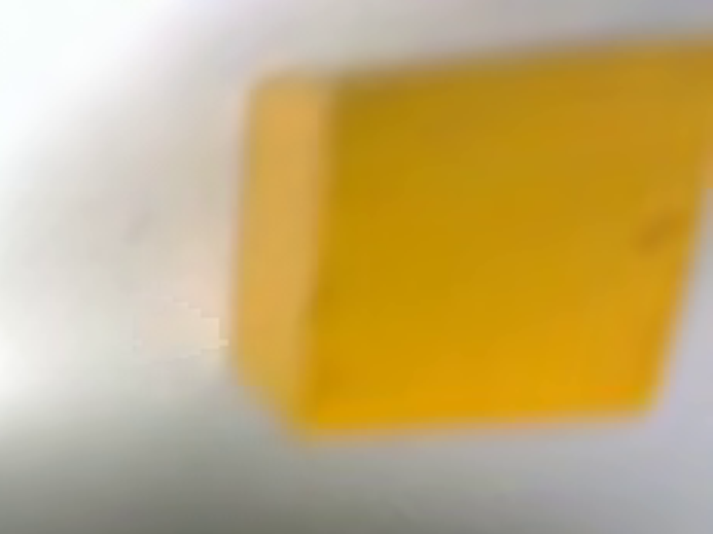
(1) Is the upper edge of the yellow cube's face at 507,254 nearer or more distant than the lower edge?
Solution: Nearer.
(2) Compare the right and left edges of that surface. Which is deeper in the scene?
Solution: The right edge.
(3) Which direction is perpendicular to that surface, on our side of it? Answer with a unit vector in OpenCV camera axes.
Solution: [0.30, 0.14, -0.94]
